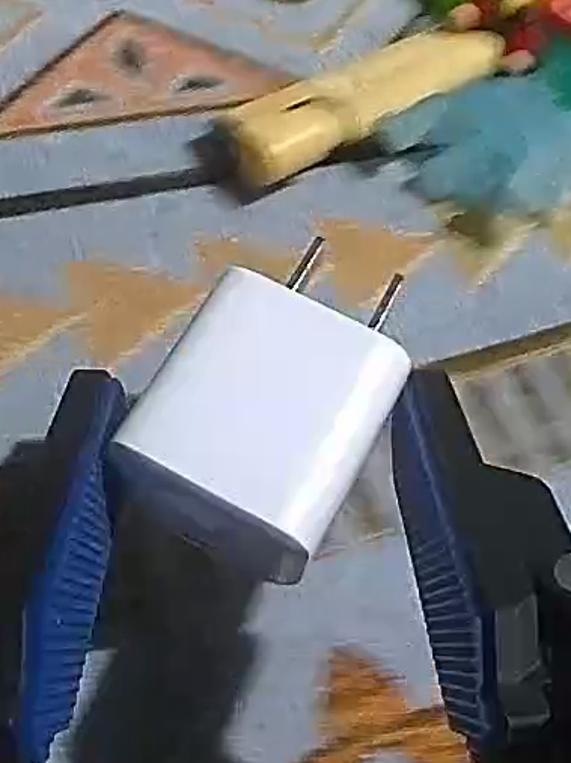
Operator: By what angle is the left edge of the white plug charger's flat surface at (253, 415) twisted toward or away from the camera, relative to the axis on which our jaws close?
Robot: toward the camera by 3 degrees
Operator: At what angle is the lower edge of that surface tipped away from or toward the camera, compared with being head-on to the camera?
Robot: toward the camera by 22 degrees
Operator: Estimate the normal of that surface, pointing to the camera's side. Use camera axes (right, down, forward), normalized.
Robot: x=0.09, y=-0.40, z=-0.91
